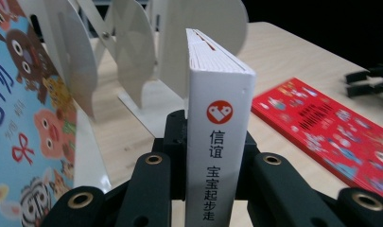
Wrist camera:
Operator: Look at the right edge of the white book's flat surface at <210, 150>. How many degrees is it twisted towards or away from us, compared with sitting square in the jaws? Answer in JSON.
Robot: {"direction": "towards", "degrees": 1}
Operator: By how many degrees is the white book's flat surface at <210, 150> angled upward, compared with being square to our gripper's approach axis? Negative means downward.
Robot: -10
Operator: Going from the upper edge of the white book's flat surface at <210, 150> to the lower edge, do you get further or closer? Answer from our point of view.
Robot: Further.
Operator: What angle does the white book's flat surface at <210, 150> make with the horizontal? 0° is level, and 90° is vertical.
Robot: 77 degrees.
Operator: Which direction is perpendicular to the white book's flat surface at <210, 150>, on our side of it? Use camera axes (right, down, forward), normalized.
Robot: x=0.02, y=0.46, z=-0.89
